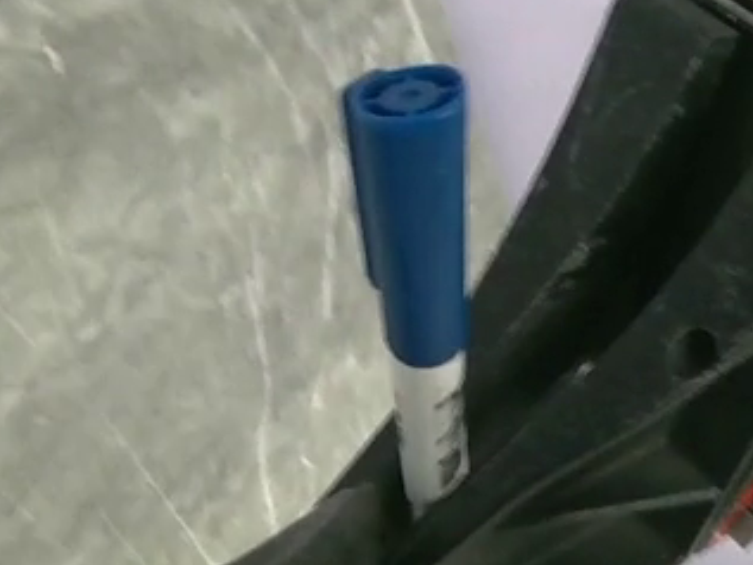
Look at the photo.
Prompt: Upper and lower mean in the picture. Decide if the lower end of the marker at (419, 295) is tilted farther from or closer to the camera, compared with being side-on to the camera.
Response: farther from the camera

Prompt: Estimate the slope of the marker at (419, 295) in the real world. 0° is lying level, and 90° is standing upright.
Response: 27 degrees

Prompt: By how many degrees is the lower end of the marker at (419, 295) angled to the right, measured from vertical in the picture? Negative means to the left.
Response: 6

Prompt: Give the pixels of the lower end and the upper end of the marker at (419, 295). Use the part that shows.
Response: (441, 511) and (397, 66)

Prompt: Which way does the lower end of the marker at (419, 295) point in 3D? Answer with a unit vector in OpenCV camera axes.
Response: (0.09, 0.68, 0.73)

